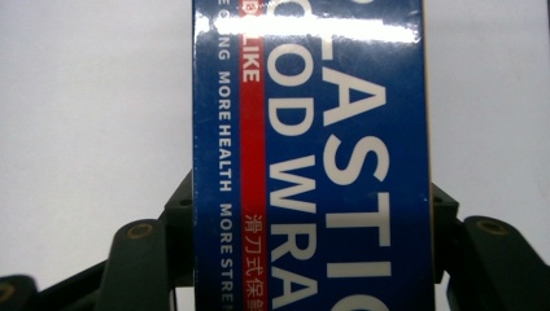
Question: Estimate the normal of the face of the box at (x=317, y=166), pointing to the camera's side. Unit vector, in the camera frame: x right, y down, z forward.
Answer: [0.02, -0.04, -1.00]

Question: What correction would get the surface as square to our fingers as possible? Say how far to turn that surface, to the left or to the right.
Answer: turn it 1 degree to the left

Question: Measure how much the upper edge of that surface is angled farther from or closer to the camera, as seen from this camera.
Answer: 0 degrees

